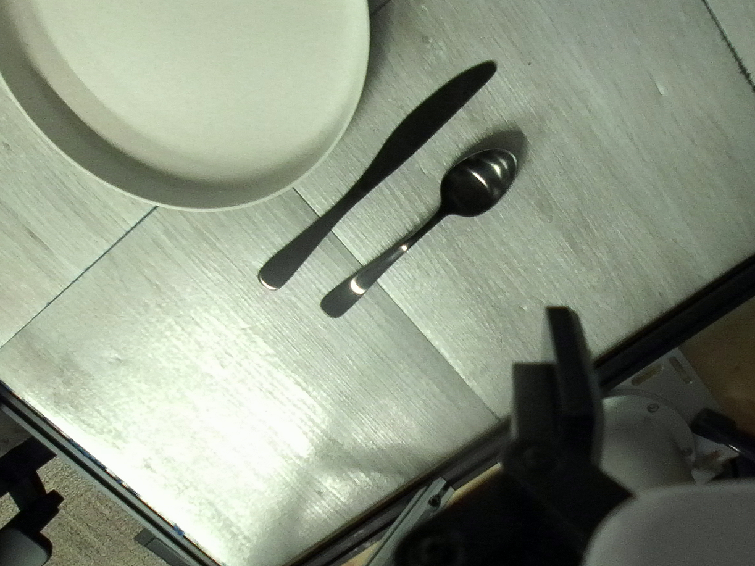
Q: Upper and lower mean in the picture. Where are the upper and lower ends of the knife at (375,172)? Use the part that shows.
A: (490,57) and (263,285)
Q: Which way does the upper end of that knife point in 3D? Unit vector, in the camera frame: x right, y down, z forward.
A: (0.68, -0.65, -0.34)
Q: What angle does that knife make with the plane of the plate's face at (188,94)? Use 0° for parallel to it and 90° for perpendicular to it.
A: 1°
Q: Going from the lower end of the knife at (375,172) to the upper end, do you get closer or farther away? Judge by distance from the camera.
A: closer
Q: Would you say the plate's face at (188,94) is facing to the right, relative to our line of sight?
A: no
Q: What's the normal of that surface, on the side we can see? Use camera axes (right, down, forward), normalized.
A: (-0.15, 0.32, -0.93)
